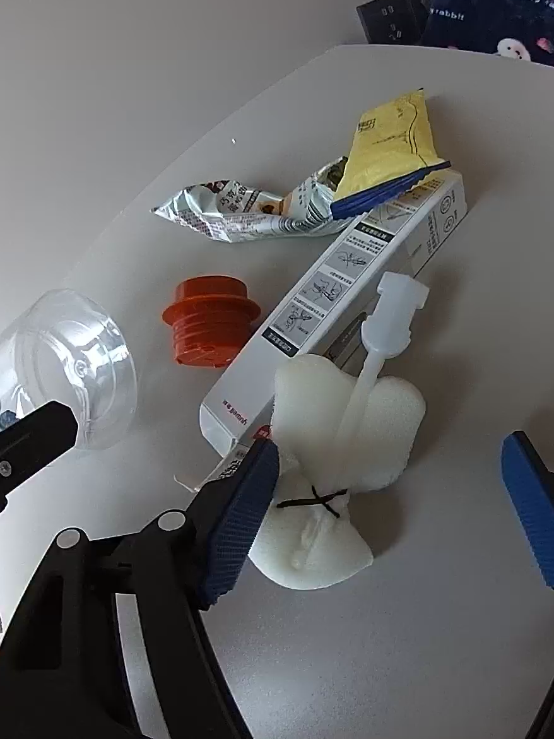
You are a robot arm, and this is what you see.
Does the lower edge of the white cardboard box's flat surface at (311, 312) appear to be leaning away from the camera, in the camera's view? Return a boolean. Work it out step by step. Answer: Normal (right, down, forward): [-0.49, -0.39, -0.78]
Result: False
